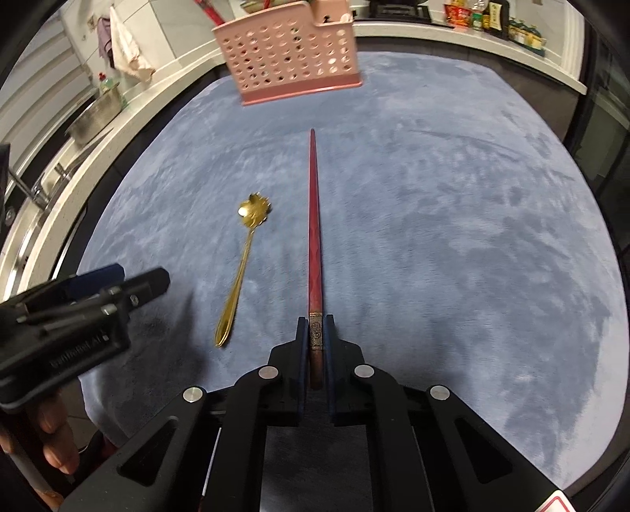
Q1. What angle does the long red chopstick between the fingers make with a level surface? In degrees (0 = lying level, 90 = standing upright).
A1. 6°.

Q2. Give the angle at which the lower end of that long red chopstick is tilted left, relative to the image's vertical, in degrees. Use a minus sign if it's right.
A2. -1

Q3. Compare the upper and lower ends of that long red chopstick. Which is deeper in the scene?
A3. Upper.

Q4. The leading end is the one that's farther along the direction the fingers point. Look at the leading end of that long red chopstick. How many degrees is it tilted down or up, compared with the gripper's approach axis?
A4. Up by 42°.

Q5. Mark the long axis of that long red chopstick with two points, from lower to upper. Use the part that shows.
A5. x=316, y=389 and x=312, y=128

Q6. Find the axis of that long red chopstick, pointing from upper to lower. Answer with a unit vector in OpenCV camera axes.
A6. (0.01, 0.82, -0.58)

